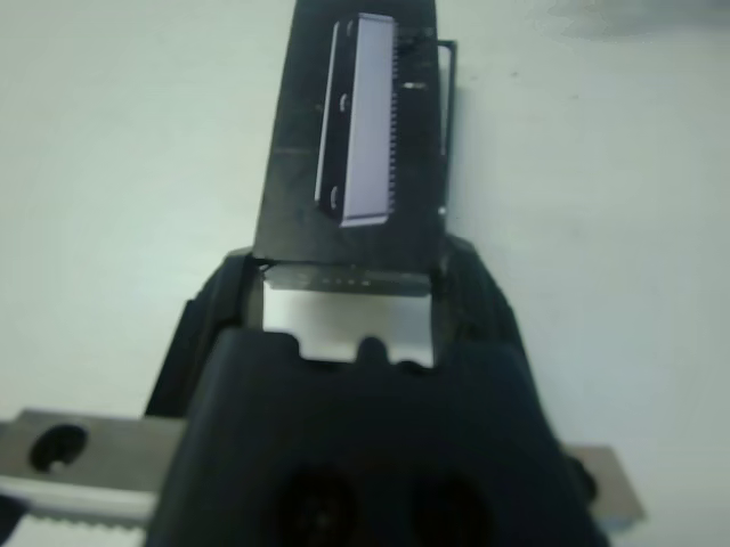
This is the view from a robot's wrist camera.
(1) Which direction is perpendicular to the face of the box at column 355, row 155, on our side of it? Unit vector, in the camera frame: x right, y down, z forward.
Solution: x=0.01, y=-0.31, z=-0.95
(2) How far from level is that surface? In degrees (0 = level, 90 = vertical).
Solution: 5°
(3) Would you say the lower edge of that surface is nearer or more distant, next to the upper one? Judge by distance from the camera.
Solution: nearer
